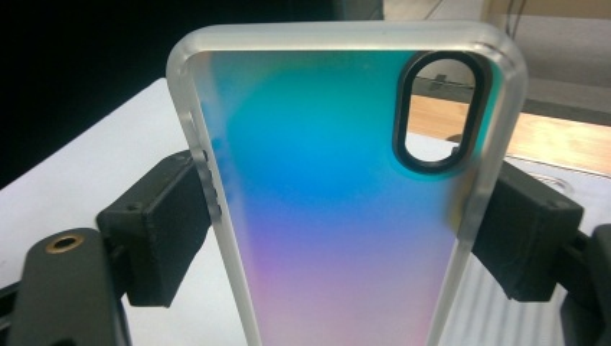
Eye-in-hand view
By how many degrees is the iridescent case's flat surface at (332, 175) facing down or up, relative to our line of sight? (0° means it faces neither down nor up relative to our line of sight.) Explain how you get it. Normal (right, down, forward): (-0.12, 0.53, -0.84)
Result: 33 degrees down
